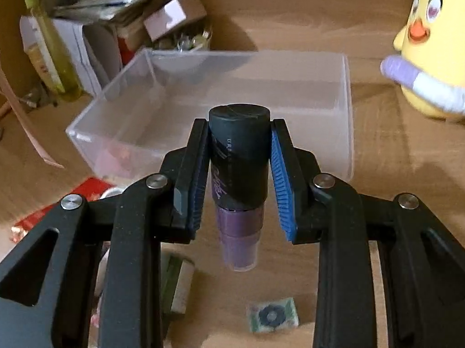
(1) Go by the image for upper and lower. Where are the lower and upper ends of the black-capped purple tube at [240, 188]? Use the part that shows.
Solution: [239, 271] and [240, 103]
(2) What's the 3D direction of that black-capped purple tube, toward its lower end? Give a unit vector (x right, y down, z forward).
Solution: x=0.01, y=0.86, z=0.51
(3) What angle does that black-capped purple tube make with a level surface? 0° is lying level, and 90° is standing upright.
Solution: 65°
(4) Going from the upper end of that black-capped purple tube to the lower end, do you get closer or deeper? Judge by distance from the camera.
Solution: deeper
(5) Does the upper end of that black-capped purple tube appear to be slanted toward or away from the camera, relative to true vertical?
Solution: away from the camera
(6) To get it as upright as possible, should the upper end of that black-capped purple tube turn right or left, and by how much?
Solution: turn it left by 14°
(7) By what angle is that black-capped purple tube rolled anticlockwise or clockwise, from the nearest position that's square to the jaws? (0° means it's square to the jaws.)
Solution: 0°
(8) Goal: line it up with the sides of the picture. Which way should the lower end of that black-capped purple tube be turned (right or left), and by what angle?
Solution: 0°
